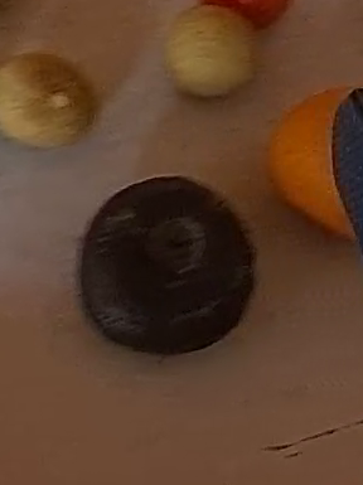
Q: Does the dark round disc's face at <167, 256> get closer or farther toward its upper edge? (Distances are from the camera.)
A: farther
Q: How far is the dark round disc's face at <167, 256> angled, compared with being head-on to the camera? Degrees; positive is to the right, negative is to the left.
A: 5
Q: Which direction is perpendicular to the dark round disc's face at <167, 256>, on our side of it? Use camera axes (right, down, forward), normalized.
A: (0.09, -0.33, -0.94)
